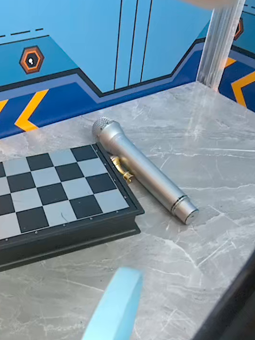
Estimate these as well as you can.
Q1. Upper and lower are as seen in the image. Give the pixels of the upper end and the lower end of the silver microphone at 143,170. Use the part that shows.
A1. 95,122 and 192,220

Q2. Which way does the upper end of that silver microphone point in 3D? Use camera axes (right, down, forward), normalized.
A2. [-0.60, -0.59, 0.53]

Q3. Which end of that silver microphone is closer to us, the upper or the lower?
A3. the lower end

